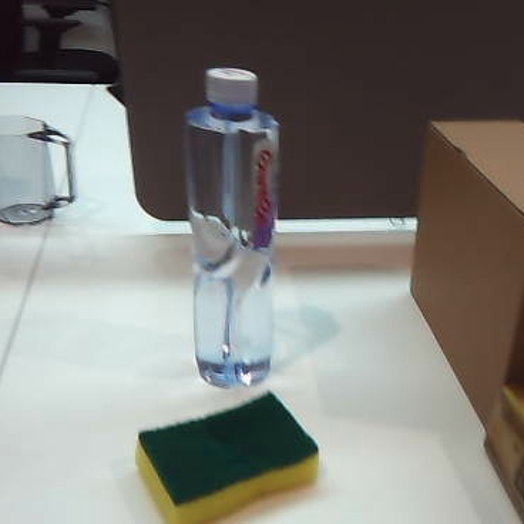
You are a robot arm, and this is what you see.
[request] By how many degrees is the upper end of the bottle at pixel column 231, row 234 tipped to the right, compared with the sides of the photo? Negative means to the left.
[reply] -3
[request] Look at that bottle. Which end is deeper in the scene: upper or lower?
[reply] lower
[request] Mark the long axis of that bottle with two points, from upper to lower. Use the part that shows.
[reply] column 221, row 68 and column 239, row 386
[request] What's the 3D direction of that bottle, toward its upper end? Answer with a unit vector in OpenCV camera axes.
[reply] (-0.02, -0.89, -0.45)
